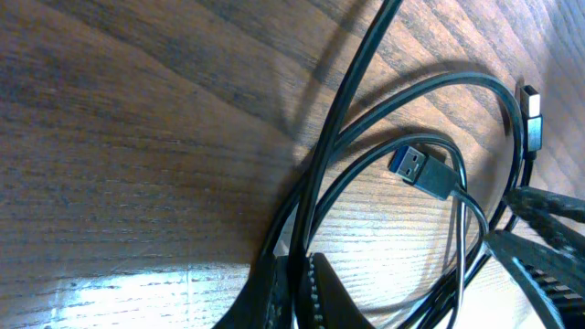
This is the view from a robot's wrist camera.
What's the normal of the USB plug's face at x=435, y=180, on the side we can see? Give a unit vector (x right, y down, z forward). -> (0.44, 0.38, -0.82)
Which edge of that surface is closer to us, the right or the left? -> Left.
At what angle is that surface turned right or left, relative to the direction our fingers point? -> Right by 26 degrees.
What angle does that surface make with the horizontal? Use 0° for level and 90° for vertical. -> 5 degrees.
